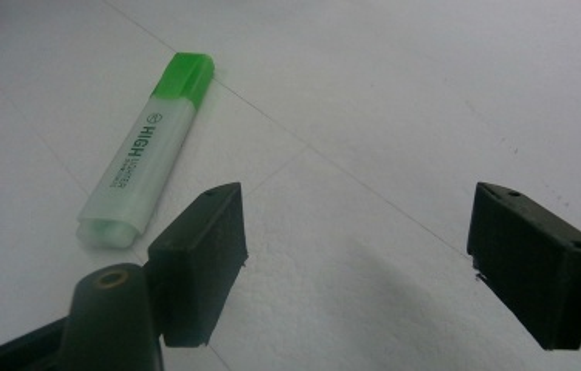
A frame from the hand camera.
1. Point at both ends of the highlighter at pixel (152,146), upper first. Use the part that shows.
(201,52) and (101,247)
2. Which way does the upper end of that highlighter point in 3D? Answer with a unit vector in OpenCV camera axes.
x=0.15, y=-0.81, z=0.56
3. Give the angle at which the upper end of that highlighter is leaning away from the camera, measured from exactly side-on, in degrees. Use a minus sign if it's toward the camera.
37
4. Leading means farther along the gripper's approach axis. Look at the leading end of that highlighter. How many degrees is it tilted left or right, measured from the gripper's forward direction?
6° right
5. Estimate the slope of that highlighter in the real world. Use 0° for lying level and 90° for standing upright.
1°
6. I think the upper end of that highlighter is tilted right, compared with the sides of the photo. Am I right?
yes
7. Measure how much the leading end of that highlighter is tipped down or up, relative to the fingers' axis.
37° up
